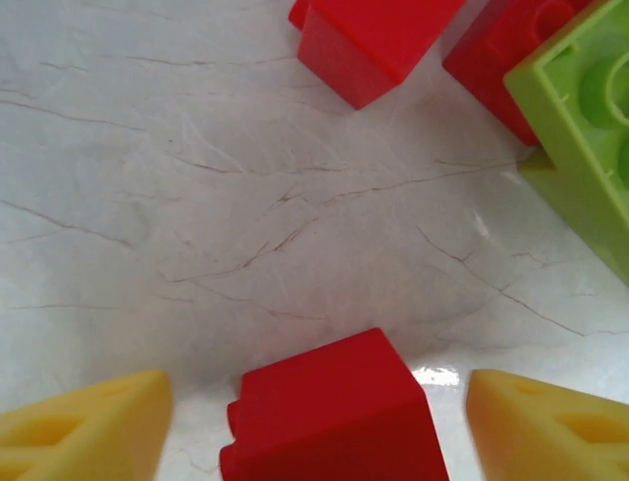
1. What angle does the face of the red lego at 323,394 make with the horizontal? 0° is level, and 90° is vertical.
87°
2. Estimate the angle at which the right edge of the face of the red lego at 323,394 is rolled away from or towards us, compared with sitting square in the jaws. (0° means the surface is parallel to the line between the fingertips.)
17° towards
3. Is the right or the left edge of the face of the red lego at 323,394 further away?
left
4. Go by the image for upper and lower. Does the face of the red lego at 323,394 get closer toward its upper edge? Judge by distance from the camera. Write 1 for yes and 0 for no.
0
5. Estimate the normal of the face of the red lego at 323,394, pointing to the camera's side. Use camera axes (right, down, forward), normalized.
(-0.30, -0.94, -0.16)
